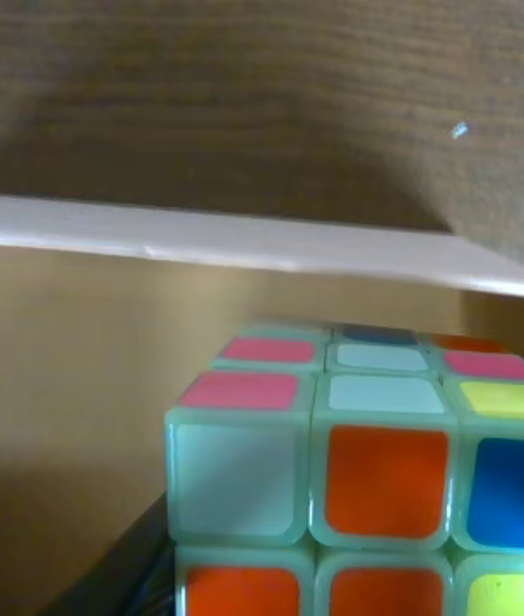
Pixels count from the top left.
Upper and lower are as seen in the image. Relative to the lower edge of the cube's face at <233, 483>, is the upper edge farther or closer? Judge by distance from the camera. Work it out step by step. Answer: Normal (right, down, forward): x=-0.09, y=0.16, z=-0.98
Result: Closer
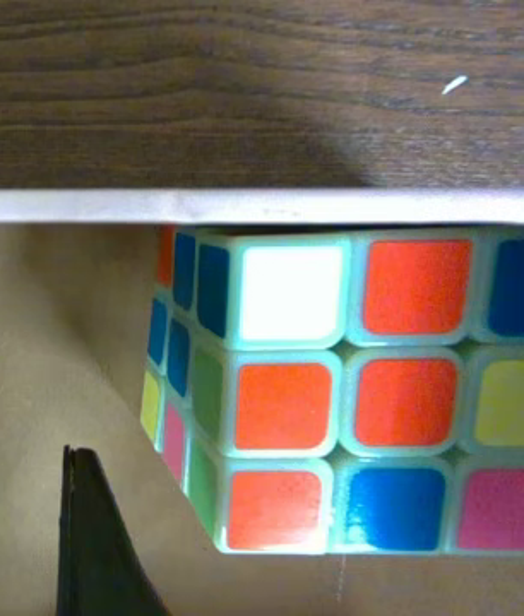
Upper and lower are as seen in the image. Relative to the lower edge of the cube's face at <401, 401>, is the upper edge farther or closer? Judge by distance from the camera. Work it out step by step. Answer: Normal (right, down, forward): x=0.39, y=0.19, z=-0.90
Result: Closer
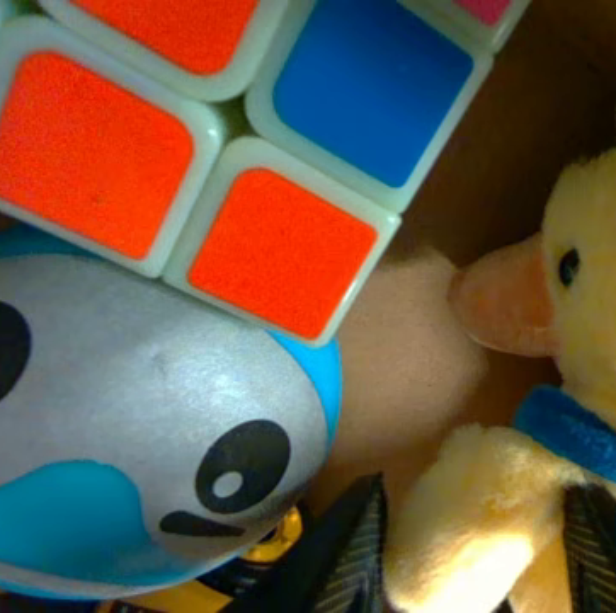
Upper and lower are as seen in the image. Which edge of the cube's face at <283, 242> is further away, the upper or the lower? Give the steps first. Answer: Normal (right, down, forward): x=-0.09, y=0.39, z=-0.92
Result: Lower
